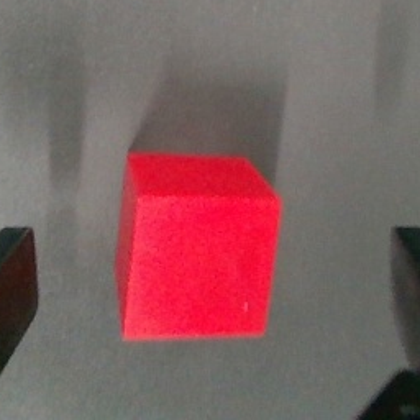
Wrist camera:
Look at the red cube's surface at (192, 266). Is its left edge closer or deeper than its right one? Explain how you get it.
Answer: Normal (right, down, forward): (0.19, 0.32, -0.93)
Result: closer
